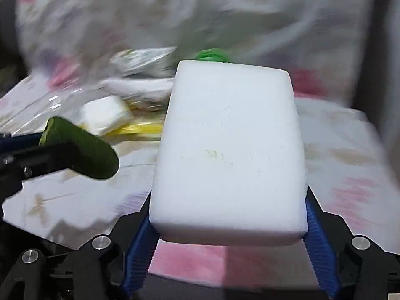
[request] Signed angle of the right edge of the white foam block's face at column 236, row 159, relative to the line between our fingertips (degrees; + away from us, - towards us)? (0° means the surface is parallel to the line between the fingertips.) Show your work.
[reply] Normal (right, down, forward): (0.01, -0.54, -0.84)
Line between the fingertips: (0.99, 0.01, -0.11)
Result: 6
